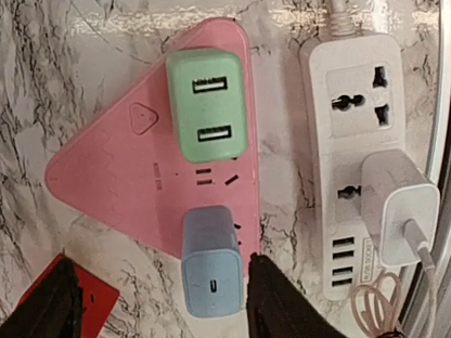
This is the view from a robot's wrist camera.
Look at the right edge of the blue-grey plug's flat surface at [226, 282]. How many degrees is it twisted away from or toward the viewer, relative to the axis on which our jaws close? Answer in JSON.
{"direction": "toward", "degrees": 8}

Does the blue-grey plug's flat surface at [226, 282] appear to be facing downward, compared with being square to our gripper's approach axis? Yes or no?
no

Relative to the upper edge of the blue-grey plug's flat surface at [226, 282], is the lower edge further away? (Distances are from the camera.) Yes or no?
yes

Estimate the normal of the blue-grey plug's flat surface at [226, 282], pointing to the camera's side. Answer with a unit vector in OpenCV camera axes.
(0.03, 0.37, -0.93)

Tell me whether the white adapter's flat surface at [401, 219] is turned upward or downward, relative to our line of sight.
down

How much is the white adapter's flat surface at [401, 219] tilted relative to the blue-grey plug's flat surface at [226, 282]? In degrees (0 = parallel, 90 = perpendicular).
8°

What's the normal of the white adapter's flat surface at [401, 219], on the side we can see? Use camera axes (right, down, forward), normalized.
(-0.12, 0.39, -0.91)

